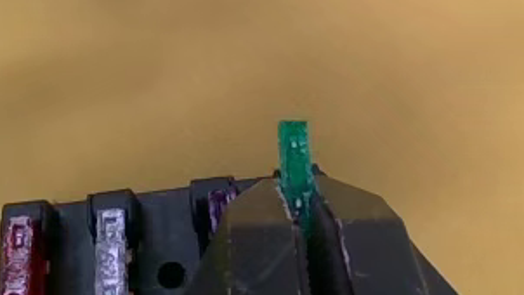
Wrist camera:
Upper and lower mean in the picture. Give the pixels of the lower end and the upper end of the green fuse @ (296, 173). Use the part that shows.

(300, 226) and (293, 119)

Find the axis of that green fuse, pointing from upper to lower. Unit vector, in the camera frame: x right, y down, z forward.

[0.01, 0.67, -0.74]

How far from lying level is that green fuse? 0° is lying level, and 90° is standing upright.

20 degrees

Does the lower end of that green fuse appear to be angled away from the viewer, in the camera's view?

No

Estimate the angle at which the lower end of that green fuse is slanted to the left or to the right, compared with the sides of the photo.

4 degrees to the right

